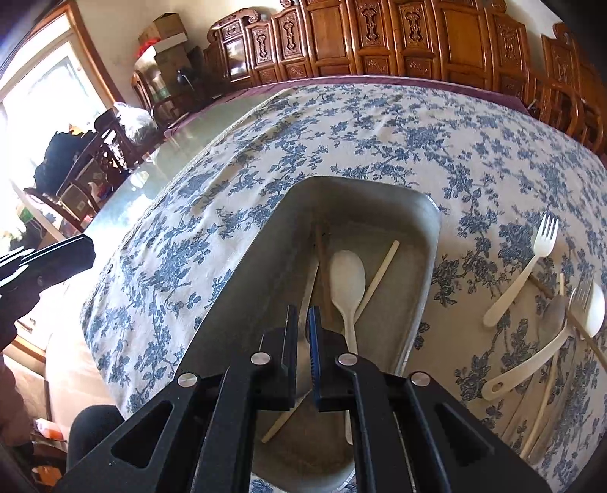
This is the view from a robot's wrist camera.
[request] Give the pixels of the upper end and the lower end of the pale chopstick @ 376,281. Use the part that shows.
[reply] 397,240 and 352,321
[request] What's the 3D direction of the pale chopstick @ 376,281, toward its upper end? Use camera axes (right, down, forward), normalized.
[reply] (0.56, -0.76, 0.33)
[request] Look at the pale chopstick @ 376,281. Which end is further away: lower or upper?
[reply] upper
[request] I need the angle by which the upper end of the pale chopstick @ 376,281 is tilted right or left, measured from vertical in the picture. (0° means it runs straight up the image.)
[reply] 29° right
